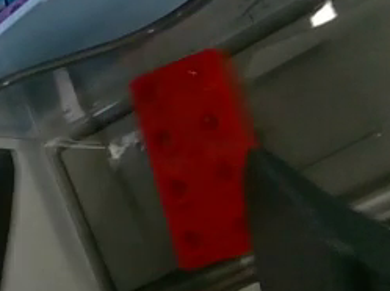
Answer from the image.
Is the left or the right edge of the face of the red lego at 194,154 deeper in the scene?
left
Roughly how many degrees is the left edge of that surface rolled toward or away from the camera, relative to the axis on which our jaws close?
away by 17 degrees
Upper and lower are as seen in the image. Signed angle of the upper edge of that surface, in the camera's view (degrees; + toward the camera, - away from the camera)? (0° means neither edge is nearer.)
-8
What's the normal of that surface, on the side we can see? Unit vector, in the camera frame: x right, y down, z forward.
(-0.20, -0.15, -0.97)
